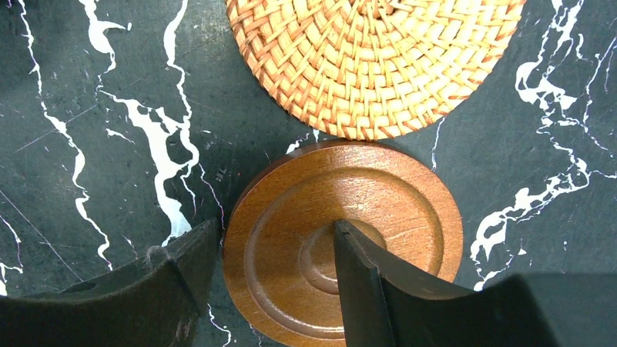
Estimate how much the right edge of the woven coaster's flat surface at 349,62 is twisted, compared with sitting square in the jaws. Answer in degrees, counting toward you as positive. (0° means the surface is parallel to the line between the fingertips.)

-2

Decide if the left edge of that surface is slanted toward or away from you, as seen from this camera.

Toward

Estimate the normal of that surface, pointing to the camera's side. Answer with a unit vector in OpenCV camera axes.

[0.10, 0.31, -0.94]

